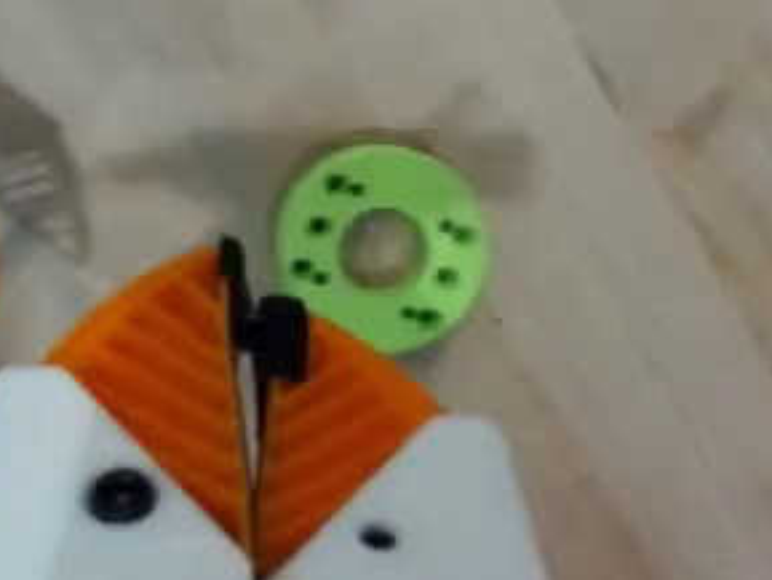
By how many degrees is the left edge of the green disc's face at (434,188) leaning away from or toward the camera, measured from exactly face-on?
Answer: 13 deg toward the camera
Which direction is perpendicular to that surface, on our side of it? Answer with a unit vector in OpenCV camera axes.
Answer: (0.18, 0.16, -0.97)
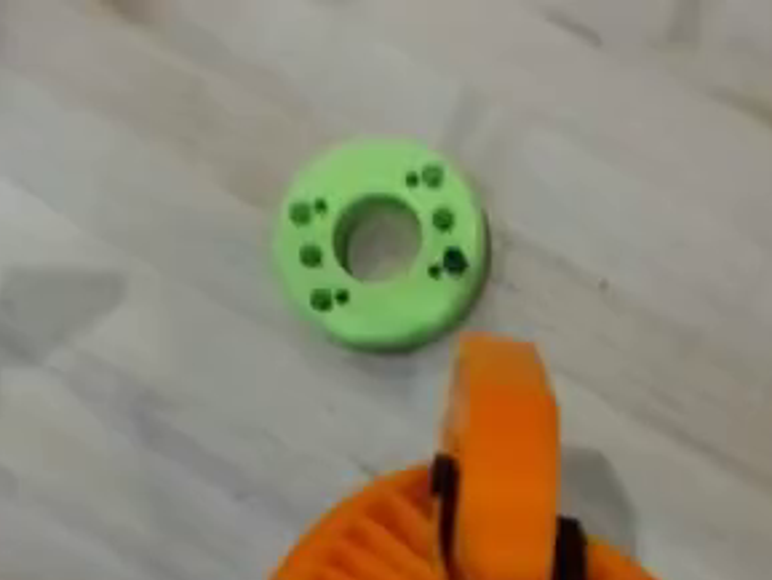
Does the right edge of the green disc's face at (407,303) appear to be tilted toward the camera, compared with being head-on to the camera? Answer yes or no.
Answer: yes
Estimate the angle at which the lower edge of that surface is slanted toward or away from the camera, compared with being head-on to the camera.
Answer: 15 deg toward the camera
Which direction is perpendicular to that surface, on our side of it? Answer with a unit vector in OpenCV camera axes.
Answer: (-0.18, -0.27, -0.95)
